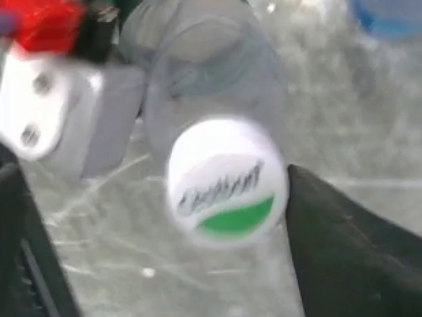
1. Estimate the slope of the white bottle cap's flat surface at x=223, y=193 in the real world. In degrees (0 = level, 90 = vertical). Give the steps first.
Normal (right, down, forward): (-0.01, 0.37, -0.93)
Up: (-0.13, 0.13, -0.98)
Result: 16 degrees
